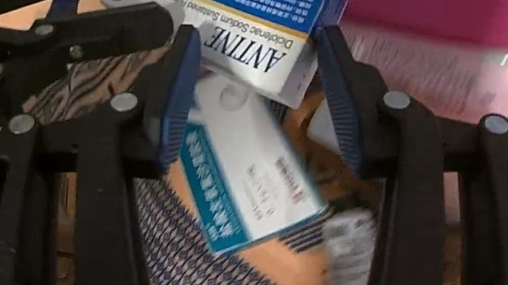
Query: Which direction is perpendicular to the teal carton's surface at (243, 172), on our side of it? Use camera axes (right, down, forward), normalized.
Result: (-0.27, -0.35, -0.90)
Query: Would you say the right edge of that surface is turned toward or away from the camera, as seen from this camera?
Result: Toward
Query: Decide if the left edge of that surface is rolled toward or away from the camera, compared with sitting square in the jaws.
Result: Away
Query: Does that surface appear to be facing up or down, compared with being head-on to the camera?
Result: Up
